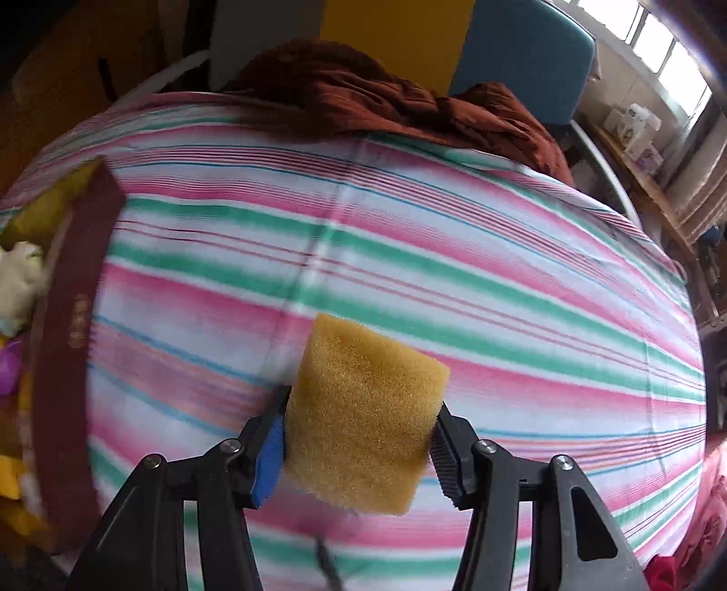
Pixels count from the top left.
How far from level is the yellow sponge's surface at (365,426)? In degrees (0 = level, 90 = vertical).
16 deg

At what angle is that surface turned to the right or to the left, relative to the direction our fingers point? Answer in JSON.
{"direction": "left", "degrees": 4}

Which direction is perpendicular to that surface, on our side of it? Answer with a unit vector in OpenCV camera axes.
x=-0.03, y=-0.28, z=-0.96

